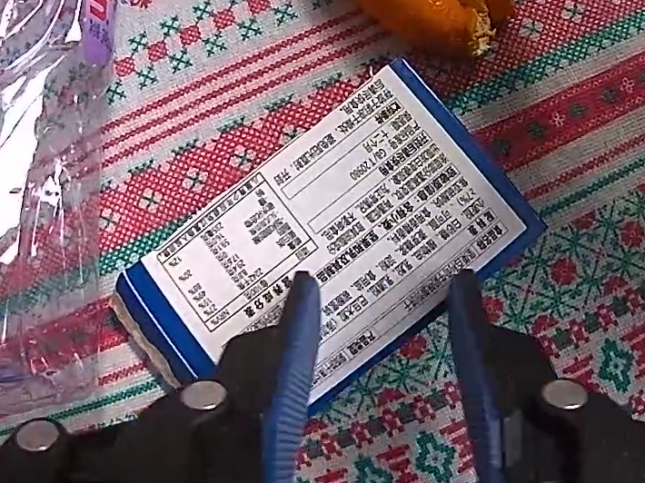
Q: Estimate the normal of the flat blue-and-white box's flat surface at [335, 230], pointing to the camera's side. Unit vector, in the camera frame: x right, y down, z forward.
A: (-0.12, -0.03, -0.99)
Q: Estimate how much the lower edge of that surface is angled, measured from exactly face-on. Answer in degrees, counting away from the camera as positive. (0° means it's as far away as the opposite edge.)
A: -3
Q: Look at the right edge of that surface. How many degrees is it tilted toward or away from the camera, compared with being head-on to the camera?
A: toward by 5°
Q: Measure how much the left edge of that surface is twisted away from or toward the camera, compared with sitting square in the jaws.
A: away by 1°
